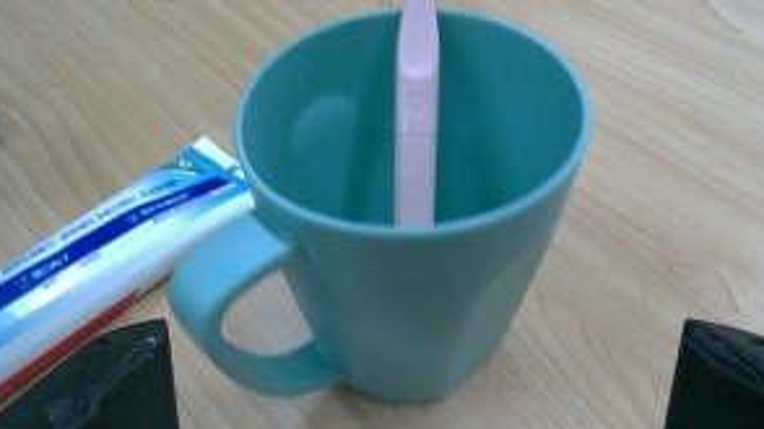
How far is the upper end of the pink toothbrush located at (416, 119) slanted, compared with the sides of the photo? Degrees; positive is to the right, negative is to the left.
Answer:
1
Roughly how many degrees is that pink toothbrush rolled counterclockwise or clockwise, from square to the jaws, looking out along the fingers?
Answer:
0 deg
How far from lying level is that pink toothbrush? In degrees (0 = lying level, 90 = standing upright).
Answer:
46 deg
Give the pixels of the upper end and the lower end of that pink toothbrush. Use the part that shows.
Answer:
(419, 1) and (413, 225)
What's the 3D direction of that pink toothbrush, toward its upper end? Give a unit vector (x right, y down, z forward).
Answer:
[0.01, -1.00, -0.05]
